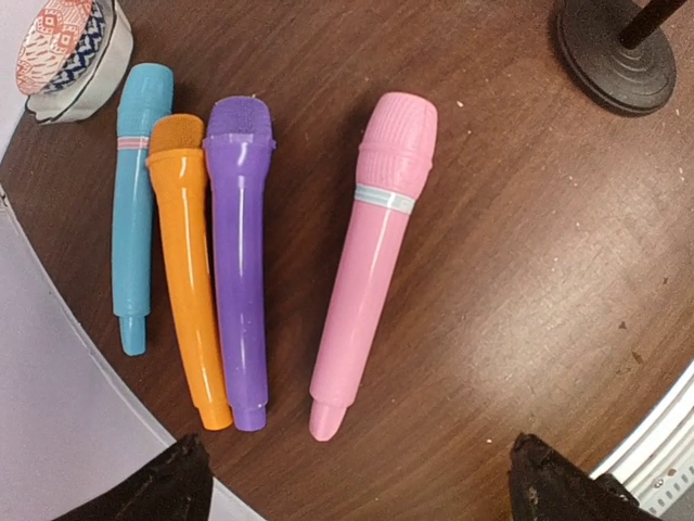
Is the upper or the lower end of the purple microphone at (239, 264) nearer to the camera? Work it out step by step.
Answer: Ends: upper (242, 97); lower (253, 431)
Axis, lower to upper (right, down, forward): (0.02, -0.99, -0.16)
Result: the upper end
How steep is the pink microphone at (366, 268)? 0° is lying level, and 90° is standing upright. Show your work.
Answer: Ends: lower (319, 440); upper (412, 95)
Axis, upper to lower (right, down, forward): (-0.25, 0.95, 0.18)
Up: (-0.17, 0.05, -0.98)
Result: 5°
